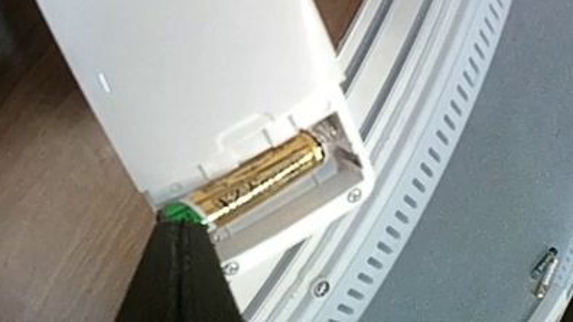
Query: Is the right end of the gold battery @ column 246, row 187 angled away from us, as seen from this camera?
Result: Yep.
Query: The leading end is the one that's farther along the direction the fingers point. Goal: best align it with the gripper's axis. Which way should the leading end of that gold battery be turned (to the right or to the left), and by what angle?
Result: Turn it 65° to the left.
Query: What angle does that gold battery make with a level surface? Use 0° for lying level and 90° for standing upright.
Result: 6°.
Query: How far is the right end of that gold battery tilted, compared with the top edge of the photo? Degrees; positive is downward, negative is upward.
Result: -29
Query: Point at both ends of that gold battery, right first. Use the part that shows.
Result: column 321, row 144 and column 169, row 226
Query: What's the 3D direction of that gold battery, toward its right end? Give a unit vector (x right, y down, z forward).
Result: [0.82, -0.47, 0.32]
